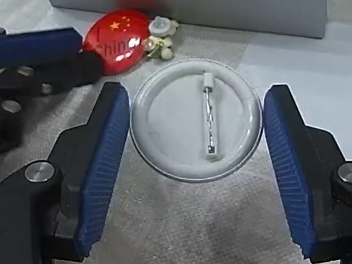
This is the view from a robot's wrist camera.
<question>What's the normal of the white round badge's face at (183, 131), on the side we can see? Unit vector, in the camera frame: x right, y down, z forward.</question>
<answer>x=0.02, y=-0.26, z=-0.97</answer>
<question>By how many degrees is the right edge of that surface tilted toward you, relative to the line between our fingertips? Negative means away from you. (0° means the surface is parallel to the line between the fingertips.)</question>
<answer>-4</answer>
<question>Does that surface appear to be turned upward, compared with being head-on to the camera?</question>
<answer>yep</answer>
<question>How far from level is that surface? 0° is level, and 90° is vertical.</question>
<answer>22 deg</answer>
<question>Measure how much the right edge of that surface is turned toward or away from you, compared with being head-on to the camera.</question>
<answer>away from me by 2 deg</answer>
